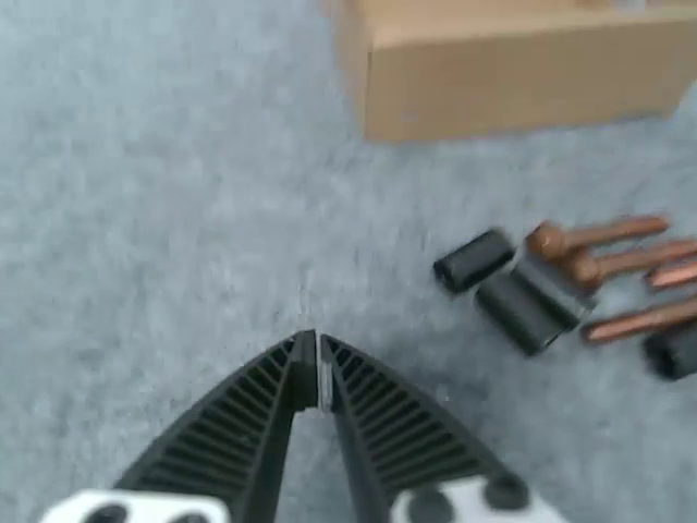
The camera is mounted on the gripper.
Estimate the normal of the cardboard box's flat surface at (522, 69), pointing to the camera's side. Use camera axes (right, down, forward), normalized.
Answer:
[0.17, 0.84, -0.52]
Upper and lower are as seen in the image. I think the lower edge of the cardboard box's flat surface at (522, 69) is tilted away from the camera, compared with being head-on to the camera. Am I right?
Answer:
yes
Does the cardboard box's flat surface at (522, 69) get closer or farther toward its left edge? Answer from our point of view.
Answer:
closer
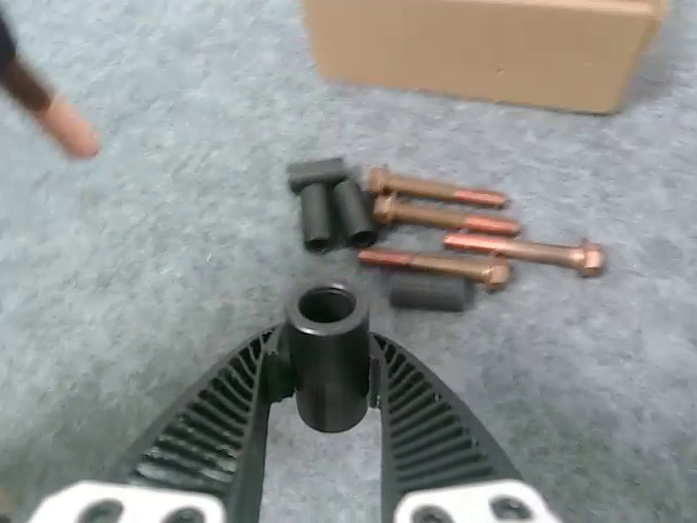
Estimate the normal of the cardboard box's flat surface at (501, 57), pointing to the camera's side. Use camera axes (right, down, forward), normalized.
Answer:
[-0.31, 0.85, -0.42]
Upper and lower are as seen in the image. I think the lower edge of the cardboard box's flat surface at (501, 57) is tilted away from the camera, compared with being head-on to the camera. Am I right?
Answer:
yes
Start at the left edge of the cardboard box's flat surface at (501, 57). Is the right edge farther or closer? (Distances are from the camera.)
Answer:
closer
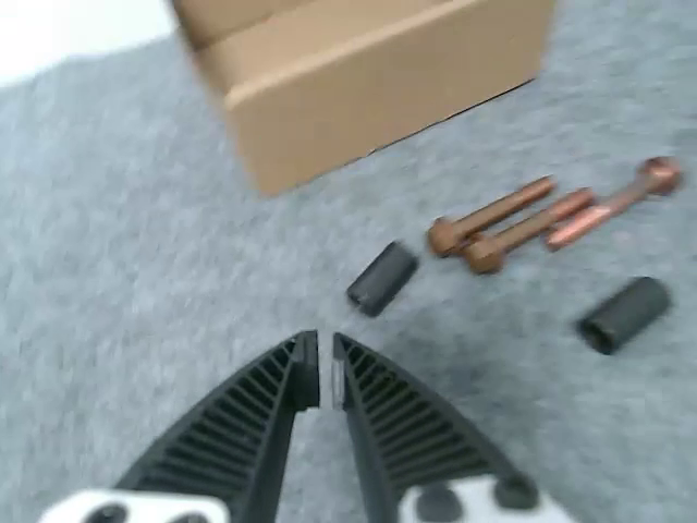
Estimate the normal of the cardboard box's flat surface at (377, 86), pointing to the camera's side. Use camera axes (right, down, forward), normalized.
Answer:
[0.42, 0.71, -0.56]
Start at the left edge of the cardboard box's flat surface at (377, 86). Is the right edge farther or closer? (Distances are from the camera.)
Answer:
farther
